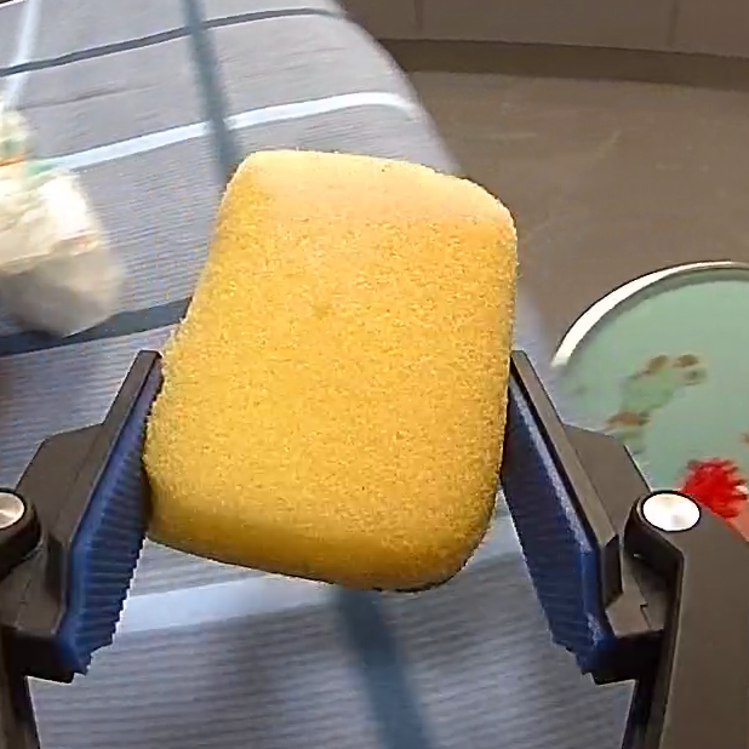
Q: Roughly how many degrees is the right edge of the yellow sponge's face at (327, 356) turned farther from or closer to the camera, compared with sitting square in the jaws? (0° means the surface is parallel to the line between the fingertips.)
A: 3° closer.
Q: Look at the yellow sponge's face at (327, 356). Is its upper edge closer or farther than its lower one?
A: Farther.
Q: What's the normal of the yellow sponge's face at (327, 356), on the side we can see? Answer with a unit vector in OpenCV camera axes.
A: [0.01, -0.42, -0.91]
